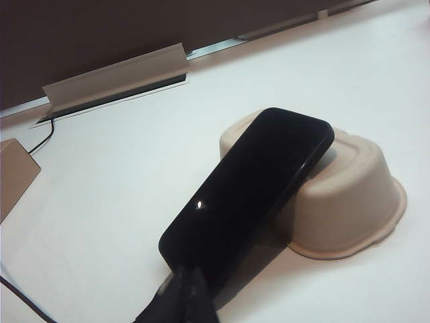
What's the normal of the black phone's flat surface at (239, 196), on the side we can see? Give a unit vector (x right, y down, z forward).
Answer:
[-0.48, -0.49, -0.73]
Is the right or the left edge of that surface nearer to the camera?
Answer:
Right.
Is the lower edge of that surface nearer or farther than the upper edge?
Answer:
Nearer.
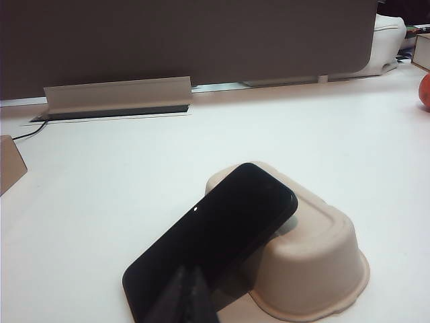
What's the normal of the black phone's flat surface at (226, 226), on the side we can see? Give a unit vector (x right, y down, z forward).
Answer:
[-0.36, -0.65, -0.67]
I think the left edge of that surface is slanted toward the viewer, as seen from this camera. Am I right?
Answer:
No.
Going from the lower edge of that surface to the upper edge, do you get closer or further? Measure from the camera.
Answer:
Further.
